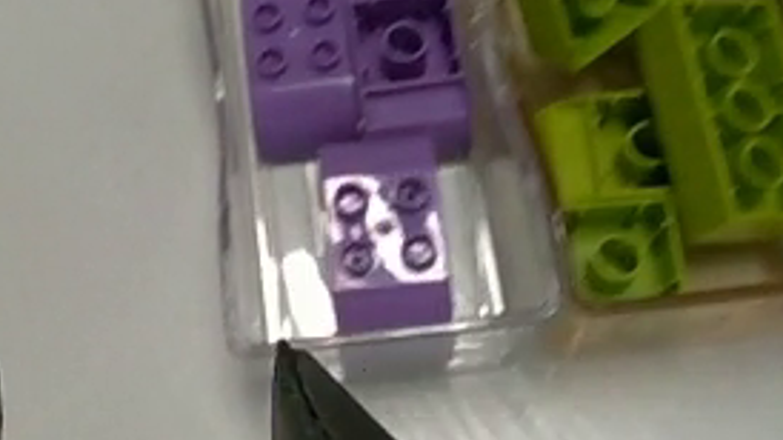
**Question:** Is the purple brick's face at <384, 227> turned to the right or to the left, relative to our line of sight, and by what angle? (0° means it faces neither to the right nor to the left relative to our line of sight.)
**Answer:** 2° to the left

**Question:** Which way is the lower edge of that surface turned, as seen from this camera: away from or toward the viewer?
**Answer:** toward the viewer

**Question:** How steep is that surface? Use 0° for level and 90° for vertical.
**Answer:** 2°

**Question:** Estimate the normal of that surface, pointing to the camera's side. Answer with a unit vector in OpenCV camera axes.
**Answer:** (-0.03, -0.36, -0.93)

